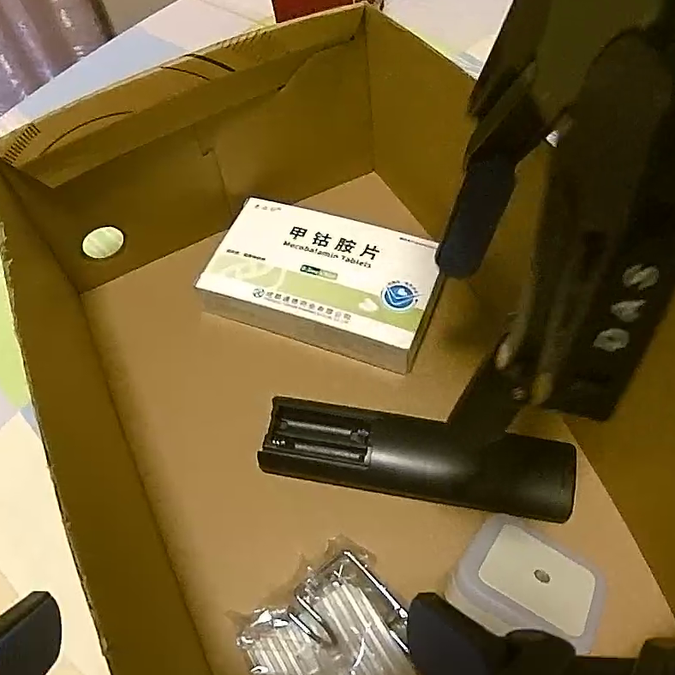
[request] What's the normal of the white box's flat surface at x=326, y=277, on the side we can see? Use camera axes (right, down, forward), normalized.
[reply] (-0.07, -0.52, -0.85)
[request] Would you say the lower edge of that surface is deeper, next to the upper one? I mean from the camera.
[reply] No.
